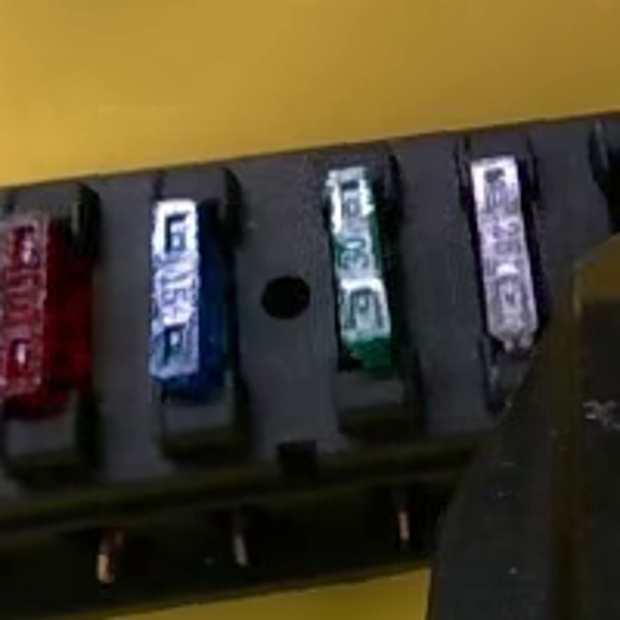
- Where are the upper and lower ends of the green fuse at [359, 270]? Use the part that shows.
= [346, 169] and [372, 373]
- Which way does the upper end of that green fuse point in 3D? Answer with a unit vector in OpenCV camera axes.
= x=-0.11, y=-0.91, z=0.41
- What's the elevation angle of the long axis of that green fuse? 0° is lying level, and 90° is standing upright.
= 6°
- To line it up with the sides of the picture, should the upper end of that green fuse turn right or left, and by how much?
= Turn it 7° right
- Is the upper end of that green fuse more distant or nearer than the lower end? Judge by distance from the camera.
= More distant
